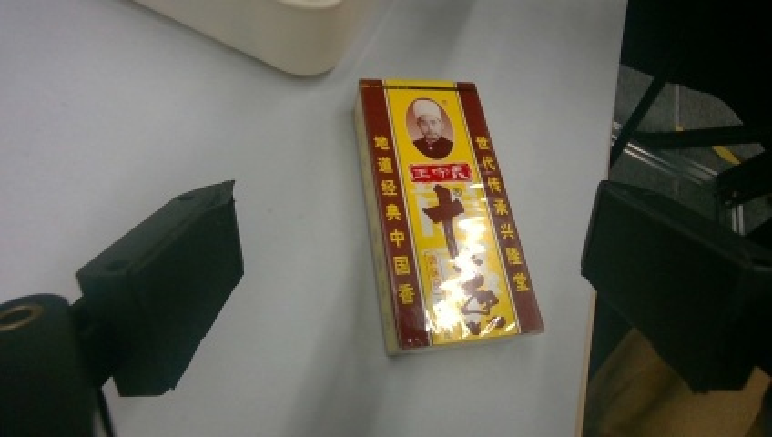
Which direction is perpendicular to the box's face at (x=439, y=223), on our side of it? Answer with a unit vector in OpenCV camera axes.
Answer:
[0.21, -0.40, -0.89]
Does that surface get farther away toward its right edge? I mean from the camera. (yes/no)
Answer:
Yes
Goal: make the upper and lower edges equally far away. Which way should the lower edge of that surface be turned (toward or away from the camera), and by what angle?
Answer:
Turn it away from the camera by 24 degrees
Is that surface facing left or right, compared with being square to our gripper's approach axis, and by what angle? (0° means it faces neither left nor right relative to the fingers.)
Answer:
Right by 16 degrees
